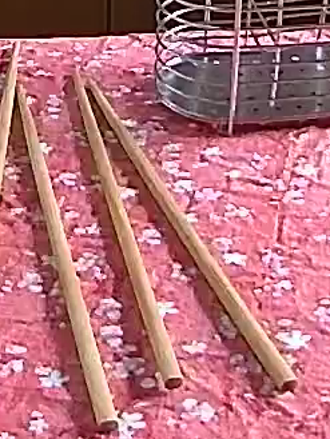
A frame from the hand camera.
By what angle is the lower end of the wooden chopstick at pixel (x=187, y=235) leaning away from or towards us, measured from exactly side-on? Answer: 49 deg towards us.
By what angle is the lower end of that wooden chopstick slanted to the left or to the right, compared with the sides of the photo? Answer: 34 deg to the right.
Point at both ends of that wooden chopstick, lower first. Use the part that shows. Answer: (x=291, y=389) and (x=84, y=77)
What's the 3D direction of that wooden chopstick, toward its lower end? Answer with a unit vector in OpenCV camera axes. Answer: (0.35, 0.57, -0.74)
